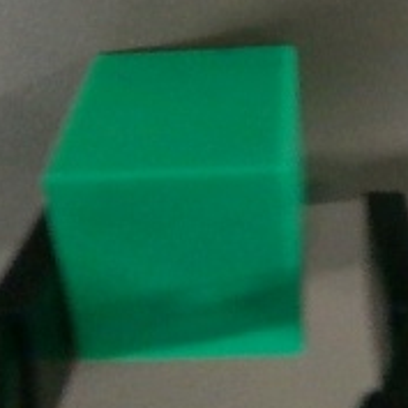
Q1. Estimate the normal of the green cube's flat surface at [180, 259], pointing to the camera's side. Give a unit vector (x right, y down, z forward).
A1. x=-0.09, y=0.62, z=-0.78

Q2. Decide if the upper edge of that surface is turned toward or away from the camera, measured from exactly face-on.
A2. Toward

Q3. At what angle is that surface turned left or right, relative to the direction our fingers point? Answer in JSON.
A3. {"direction": "left", "degrees": 1}

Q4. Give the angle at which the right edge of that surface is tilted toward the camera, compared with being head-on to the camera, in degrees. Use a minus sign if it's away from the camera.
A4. 8

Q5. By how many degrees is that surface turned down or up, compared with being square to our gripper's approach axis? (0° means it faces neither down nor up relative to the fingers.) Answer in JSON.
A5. {"direction": "down", "degrees": 14}

